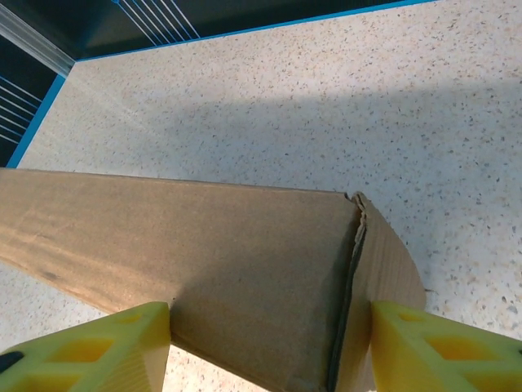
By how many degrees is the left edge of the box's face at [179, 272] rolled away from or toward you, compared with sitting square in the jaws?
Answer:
28 deg away from me
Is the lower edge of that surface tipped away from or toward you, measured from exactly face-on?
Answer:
toward me
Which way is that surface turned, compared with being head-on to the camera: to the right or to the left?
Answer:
to the left
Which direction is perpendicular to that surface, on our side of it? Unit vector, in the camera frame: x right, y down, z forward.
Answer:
x=-0.48, y=-0.45, z=-0.75
